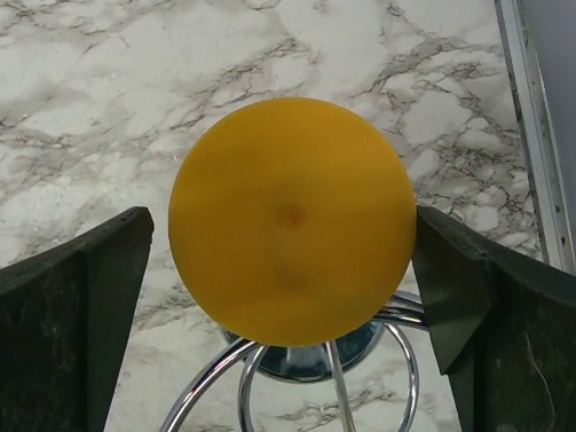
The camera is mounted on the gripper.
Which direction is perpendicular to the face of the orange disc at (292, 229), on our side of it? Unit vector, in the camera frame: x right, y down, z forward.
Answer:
[0.02, 0.10, -0.99]
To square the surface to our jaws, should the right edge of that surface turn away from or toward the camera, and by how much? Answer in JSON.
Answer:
{"turn": "toward", "degrees": 2}
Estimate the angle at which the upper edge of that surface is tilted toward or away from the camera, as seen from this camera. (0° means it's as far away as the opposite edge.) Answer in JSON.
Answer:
{"direction": "toward", "degrees": 8}
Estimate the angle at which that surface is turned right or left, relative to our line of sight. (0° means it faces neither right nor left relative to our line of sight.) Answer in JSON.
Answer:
{"direction": "right", "degrees": 2}
